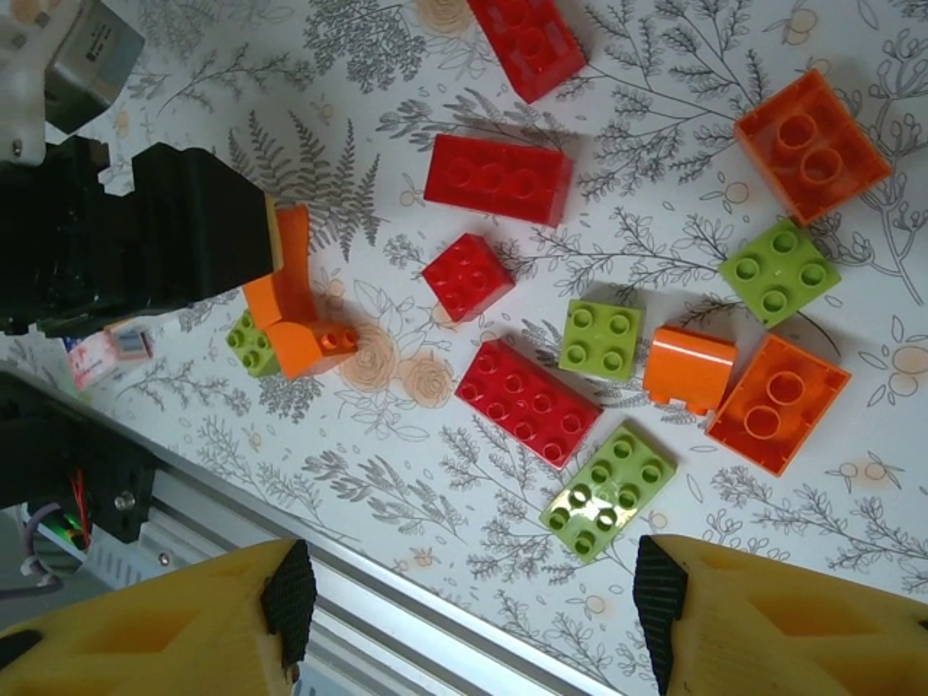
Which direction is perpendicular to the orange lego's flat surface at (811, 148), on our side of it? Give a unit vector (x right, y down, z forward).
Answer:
[-0.48, 0.14, -0.87]
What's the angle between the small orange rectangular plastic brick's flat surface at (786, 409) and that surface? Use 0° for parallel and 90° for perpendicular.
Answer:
10°.
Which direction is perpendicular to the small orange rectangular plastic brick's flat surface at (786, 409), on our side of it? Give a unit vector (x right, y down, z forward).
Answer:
[-0.43, -0.02, -0.90]
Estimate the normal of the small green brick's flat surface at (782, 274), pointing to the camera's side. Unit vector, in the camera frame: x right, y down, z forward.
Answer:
[-0.42, 0.06, -0.91]
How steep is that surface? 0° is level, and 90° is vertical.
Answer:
1°.
